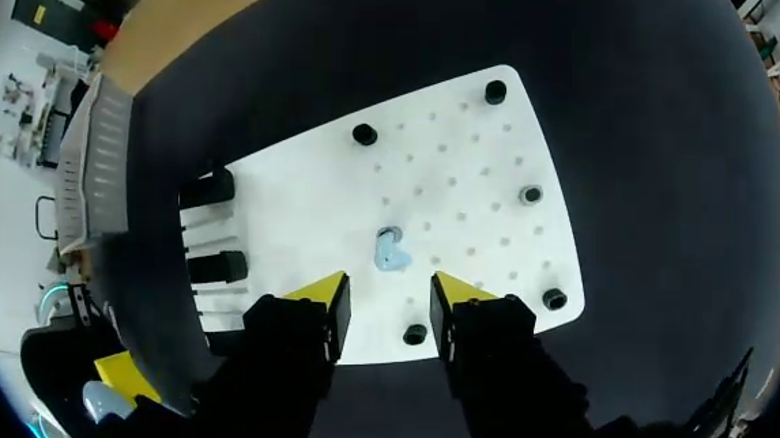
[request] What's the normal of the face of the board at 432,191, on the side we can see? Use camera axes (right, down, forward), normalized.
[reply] x=-0.27, y=0.00, z=-0.96
